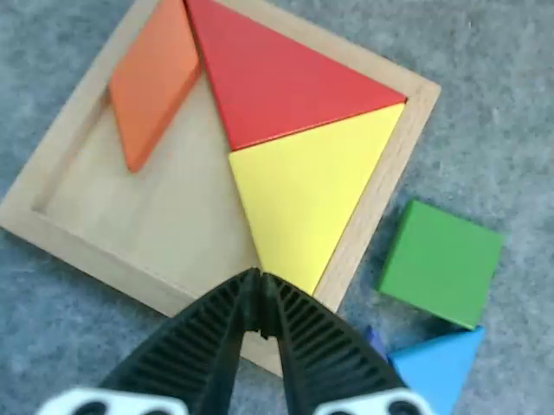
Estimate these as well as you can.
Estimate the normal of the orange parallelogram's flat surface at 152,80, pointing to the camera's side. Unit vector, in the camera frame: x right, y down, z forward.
(0.00, -0.16, -0.99)
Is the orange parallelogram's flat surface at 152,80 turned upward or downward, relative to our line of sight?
upward
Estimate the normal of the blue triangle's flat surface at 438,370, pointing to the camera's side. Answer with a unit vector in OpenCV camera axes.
(0.03, -0.14, -0.99)
